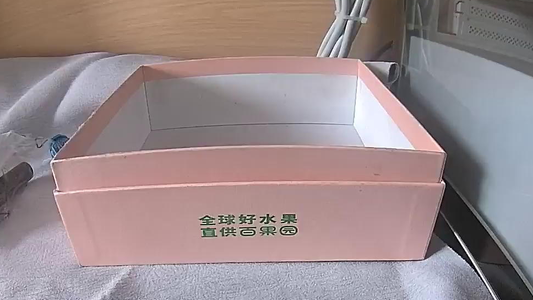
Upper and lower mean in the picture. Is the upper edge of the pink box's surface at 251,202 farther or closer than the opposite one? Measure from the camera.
Closer
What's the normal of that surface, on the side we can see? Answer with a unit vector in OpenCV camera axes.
x=0.03, y=0.36, z=-0.93
